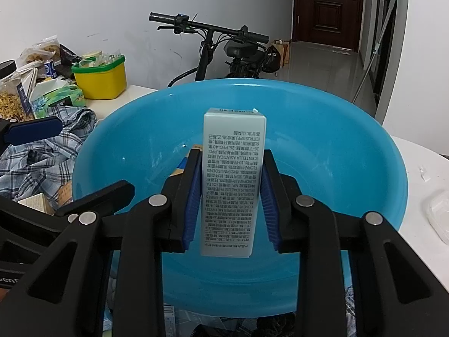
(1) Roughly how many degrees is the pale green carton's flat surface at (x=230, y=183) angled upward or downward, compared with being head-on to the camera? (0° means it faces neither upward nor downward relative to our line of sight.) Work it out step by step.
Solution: Normal (right, down, forward): x=-0.01, y=0.32, z=-0.95
Result: down by 22°
